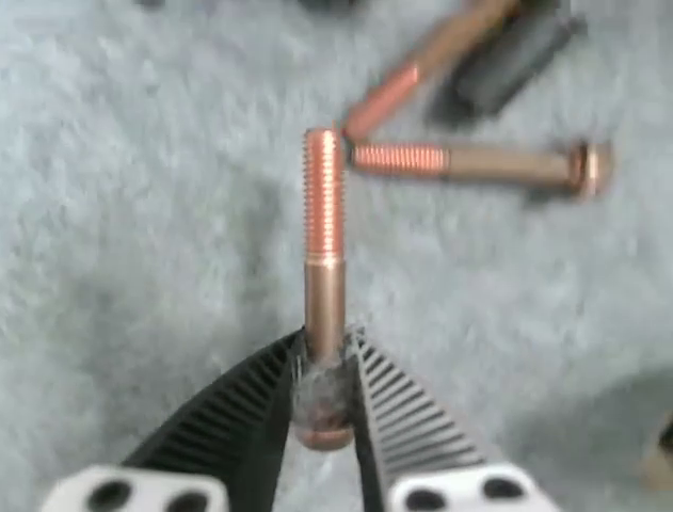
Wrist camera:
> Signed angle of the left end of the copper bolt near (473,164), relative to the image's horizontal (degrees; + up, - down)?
4
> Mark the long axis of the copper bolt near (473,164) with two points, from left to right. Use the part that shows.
(352,156) and (612,173)
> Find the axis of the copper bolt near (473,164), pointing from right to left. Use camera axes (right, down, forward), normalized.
[-0.99, -0.09, 0.08]
